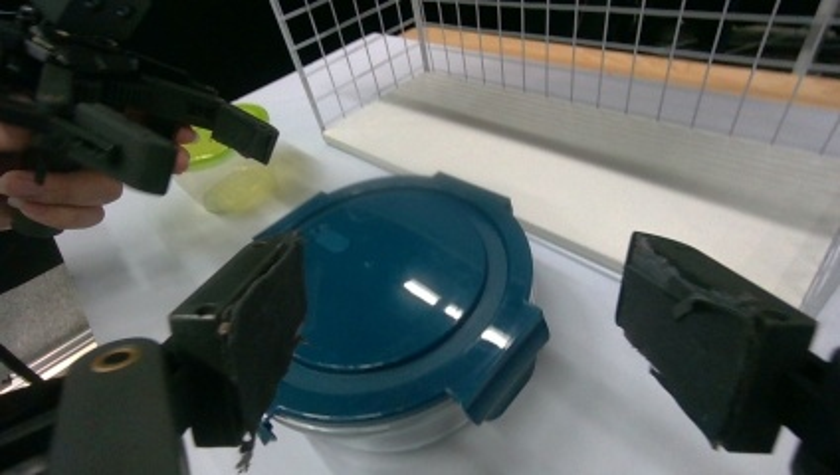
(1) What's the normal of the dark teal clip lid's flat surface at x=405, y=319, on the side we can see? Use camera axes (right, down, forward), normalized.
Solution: (-0.18, -0.70, -0.69)
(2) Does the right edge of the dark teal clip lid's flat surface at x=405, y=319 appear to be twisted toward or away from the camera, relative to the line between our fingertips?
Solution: toward
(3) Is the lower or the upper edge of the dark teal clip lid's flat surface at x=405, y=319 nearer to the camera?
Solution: lower
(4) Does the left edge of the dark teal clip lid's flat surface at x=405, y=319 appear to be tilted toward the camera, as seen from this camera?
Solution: no
